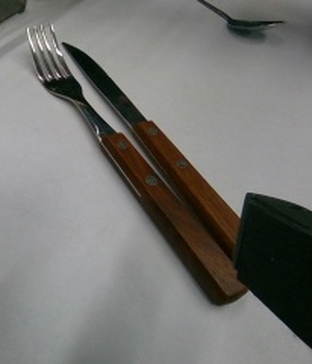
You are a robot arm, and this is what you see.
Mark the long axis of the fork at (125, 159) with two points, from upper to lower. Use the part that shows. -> (23, 33) and (236, 298)
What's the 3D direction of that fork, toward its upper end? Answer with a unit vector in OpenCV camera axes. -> x=-0.56, y=-0.70, z=0.44
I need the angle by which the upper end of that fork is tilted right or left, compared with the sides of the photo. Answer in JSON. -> {"direction": "left", "degrees": 39}
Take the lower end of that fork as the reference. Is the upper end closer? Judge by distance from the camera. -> Nope
